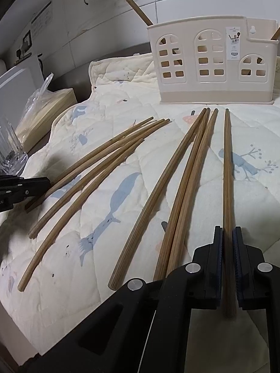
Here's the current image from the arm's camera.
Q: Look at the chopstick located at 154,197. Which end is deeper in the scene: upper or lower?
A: upper
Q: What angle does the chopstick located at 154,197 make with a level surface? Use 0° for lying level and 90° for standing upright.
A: 0°
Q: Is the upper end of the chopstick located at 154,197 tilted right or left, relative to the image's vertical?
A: right
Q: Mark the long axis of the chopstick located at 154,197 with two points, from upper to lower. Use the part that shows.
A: 206,109 and 113,290
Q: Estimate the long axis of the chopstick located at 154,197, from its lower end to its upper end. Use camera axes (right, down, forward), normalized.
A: [0.46, -0.74, 0.48]
